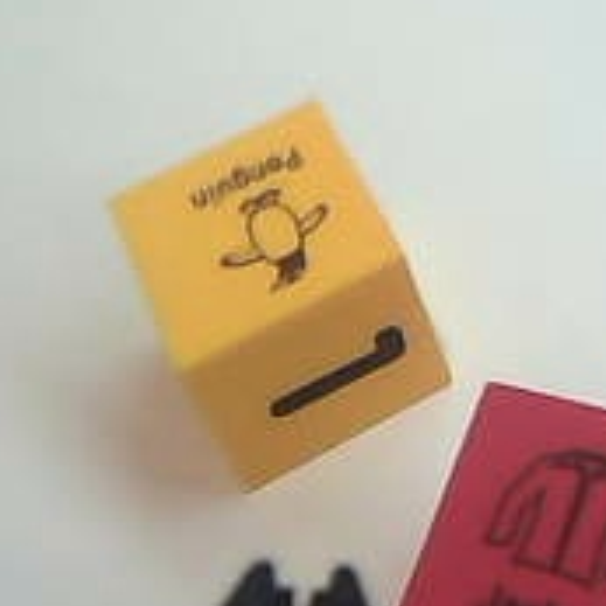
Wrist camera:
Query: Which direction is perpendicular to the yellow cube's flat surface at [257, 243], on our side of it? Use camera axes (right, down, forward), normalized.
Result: [-0.26, -0.55, -0.79]
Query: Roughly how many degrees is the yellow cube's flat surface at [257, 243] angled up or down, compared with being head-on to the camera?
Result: 37 degrees up
